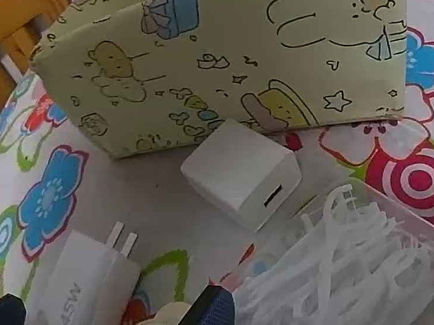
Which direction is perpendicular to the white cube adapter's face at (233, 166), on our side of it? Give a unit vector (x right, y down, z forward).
[-0.39, -0.59, -0.71]
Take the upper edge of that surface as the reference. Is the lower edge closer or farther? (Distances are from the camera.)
Closer
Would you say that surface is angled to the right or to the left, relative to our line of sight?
To the left
